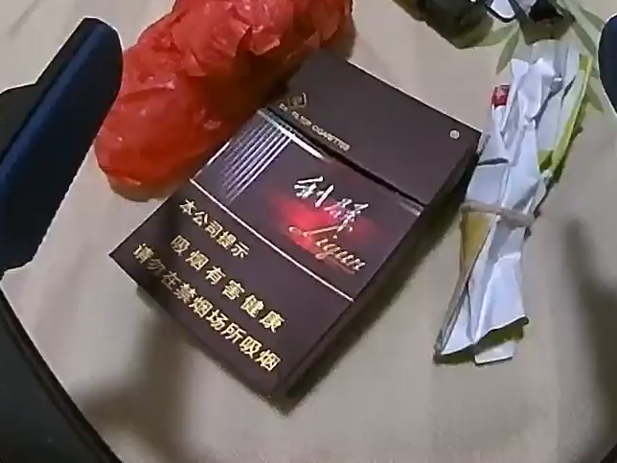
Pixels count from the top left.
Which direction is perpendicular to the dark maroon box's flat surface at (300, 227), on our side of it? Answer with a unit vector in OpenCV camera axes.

(-0.11, -0.27, -0.96)

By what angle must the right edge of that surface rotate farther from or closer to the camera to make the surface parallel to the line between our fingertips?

Turn it 3 degrees farther from the camera.

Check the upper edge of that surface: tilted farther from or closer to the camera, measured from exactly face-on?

Farther.

